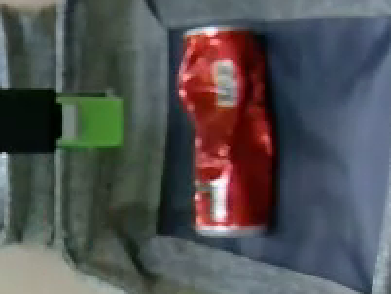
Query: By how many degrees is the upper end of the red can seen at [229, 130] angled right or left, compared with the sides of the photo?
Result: left by 7 degrees
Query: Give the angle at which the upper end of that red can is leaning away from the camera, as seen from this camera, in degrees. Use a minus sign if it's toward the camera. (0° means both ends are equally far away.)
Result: 7
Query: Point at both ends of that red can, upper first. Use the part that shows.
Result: [213, 26] and [238, 235]
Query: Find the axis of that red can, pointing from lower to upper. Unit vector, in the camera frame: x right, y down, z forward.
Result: (-0.10, -0.99, 0.10)
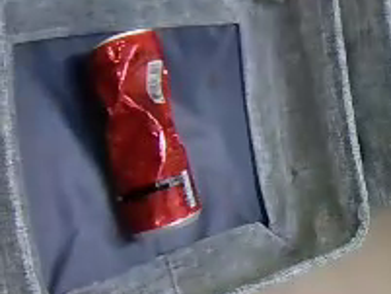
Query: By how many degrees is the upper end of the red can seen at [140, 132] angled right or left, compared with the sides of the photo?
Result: left by 11 degrees
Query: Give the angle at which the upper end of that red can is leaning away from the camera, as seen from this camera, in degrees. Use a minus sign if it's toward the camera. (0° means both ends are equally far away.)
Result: 0
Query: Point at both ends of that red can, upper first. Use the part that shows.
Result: [123, 33] and [163, 230]
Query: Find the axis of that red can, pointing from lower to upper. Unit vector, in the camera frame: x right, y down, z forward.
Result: (-0.24, -0.97, -0.03)
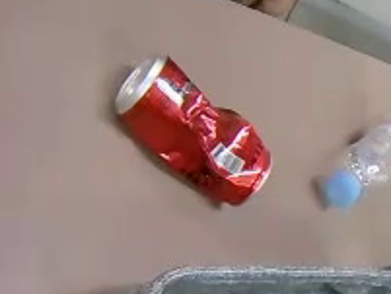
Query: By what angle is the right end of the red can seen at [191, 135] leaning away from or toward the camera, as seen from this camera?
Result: away from the camera by 23 degrees
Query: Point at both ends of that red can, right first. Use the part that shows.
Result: [260, 188] and [124, 81]
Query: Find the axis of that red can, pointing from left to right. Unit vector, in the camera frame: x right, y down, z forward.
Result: (0.74, 0.54, 0.40)
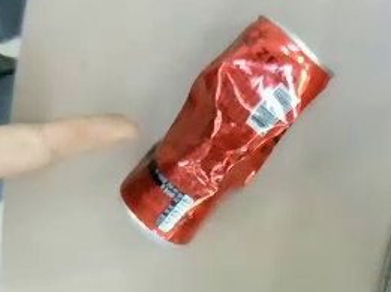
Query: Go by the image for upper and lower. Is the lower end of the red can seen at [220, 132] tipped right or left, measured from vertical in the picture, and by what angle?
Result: left by 38 degrees
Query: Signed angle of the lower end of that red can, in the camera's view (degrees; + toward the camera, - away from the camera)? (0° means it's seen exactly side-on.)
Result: -7
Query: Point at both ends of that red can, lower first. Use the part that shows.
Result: [146, 228] and [296, 38]
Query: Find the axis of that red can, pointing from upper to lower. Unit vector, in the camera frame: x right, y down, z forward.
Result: (-0.60, 0.78, 0.16)
